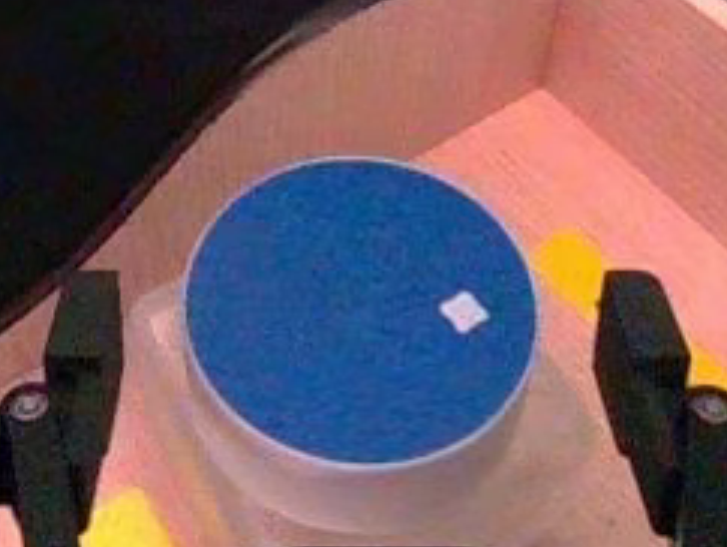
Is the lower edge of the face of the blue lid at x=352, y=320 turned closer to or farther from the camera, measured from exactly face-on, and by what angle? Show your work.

Normal (right, down, forward): [0.03, -0.60, -0.80]
Result: closer to the camera by 35 degrees

